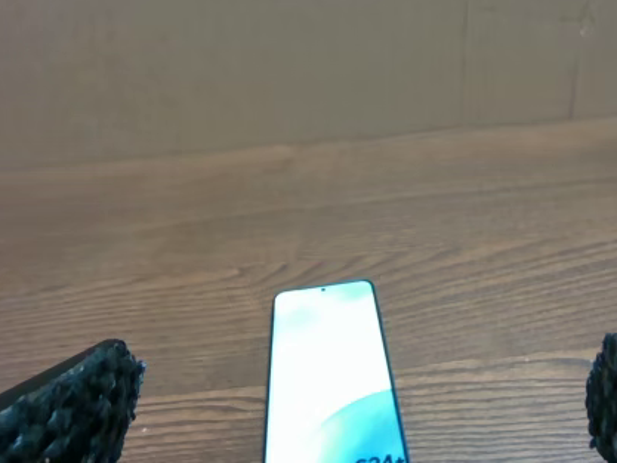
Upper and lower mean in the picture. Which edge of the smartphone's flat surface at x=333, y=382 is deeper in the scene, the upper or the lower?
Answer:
the upper edge
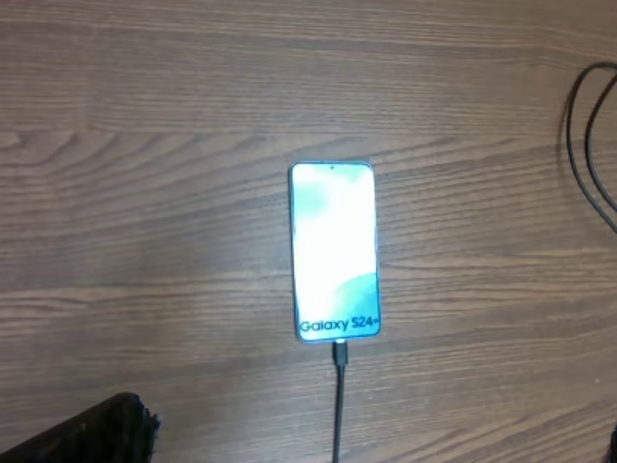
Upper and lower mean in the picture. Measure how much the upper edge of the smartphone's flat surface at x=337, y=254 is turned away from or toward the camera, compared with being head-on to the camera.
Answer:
away from the camera by 4°
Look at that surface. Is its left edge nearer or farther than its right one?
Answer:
nearer
